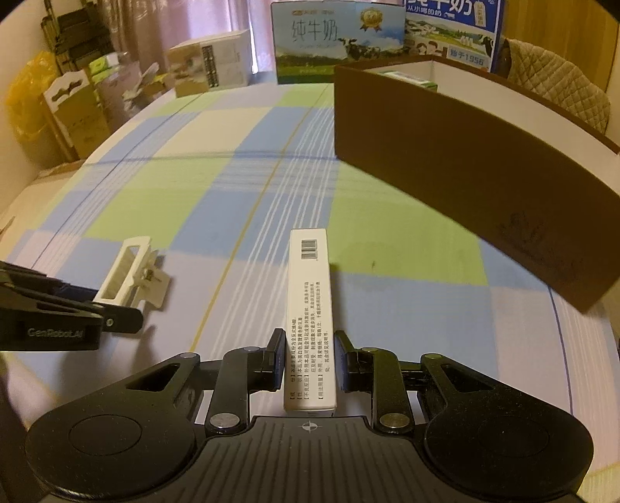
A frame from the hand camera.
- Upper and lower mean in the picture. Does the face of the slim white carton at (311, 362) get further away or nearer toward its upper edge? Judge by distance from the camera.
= Further away.
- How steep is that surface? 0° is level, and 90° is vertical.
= 5°.
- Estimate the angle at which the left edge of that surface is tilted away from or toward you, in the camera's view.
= Away from me by 3°.
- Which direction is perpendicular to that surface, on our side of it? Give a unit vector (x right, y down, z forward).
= (-0.05, -0.72, -0.69)
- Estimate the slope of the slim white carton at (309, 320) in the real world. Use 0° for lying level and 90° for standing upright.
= 3°.
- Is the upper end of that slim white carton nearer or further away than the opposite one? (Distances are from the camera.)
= Further away.
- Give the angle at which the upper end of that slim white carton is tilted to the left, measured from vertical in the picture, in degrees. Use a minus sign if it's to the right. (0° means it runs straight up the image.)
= 1
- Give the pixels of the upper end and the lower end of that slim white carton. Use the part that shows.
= (308, 228) and (311, 411)
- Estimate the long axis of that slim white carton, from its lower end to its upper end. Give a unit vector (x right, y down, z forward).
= (-0.02, -0.71, 0.70)
